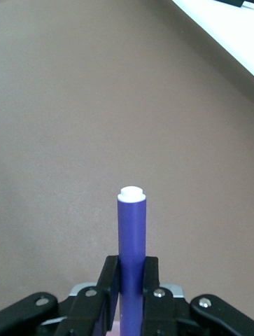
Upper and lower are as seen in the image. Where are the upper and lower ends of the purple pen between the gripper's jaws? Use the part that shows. (132, 186) and (130, 335)
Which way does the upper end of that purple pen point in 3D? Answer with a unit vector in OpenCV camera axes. (0.01, -0.98, -0.20)
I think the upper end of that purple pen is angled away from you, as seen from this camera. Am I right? no
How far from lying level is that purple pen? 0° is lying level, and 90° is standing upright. 39°
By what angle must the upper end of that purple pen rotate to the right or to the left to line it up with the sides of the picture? turn it 1° left
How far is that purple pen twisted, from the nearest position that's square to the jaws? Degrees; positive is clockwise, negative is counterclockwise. 3
